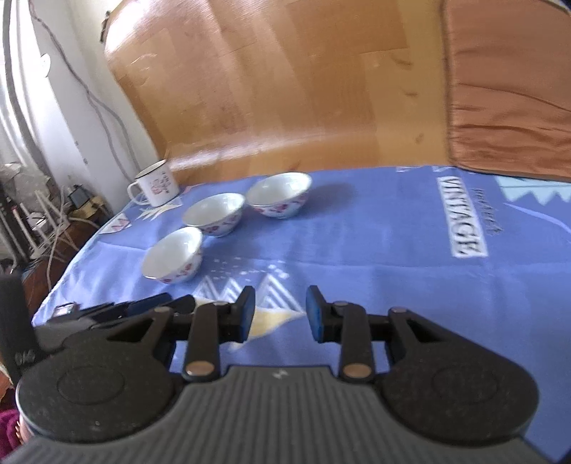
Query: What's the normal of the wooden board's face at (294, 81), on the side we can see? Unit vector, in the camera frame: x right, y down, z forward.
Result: [-0.36, 0.65, -0.67]
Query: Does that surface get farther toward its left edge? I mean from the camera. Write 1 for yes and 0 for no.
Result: 1
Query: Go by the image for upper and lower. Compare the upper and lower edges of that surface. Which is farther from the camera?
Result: the lower edge
